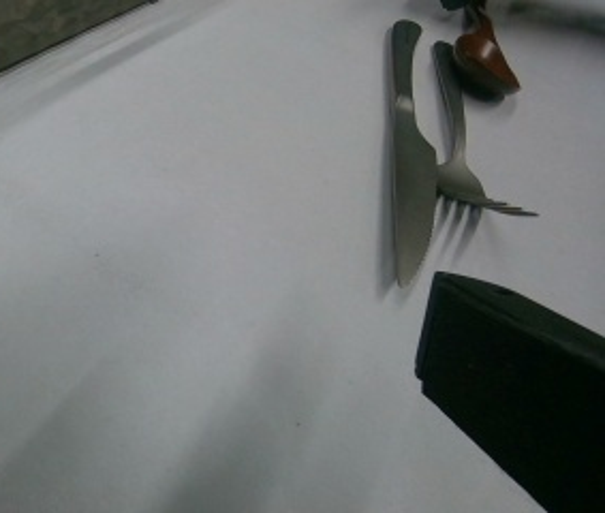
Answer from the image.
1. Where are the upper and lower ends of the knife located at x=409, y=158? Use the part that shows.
x=397, y=22 and x=418, y=285
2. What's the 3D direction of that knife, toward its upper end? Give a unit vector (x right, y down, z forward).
x=0.09, y=-0.73, z=0.68
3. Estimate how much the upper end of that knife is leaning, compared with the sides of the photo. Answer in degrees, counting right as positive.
-5
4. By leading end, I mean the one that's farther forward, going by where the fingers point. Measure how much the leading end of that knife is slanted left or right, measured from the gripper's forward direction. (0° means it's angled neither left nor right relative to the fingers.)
20 deg right
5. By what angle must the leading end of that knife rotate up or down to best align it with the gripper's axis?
turn it 32 deg down
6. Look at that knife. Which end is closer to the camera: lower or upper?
the lower end
